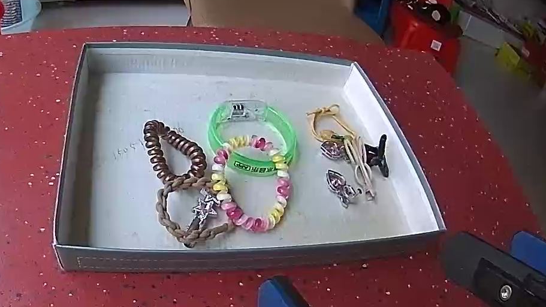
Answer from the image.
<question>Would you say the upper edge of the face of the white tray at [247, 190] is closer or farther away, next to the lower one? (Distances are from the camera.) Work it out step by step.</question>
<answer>Normal (right, down, forward): [0.31, -0.66, -0.68]
Result: farther away</answer>
